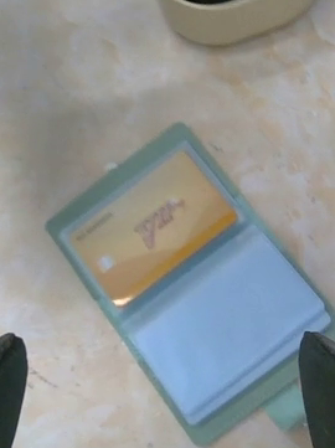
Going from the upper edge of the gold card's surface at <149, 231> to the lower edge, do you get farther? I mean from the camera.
no
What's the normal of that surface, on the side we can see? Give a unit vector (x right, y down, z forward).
(-0.14, -0.26, -0.96)
